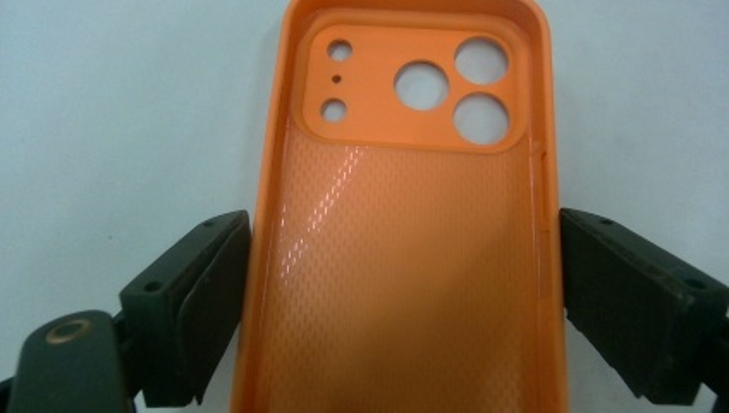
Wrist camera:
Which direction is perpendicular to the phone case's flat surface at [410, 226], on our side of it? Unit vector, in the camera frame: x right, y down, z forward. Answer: (-0.01, -0.22, -0.98)
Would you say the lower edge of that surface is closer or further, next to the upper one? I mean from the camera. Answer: closer
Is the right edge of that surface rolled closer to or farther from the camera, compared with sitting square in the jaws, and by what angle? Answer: 1 deg closer to the camera
